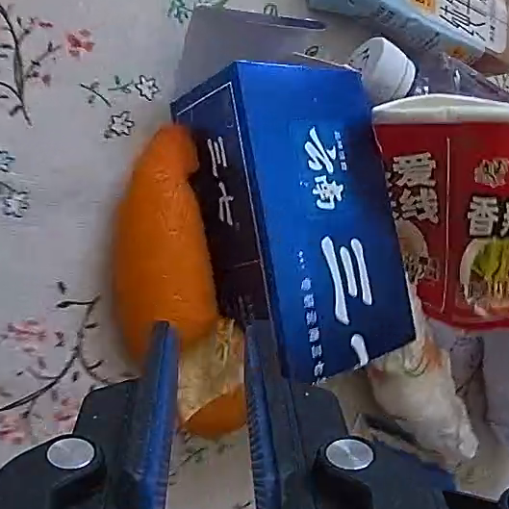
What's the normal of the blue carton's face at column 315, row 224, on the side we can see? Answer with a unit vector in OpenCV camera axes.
(0.50, -0.13, -0.86)
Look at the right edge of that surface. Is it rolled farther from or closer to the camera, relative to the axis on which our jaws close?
Farther from the camera
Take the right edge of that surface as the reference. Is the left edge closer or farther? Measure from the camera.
Closer
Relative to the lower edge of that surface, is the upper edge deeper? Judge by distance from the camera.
Yep
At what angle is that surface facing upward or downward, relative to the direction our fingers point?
Upward by 29°
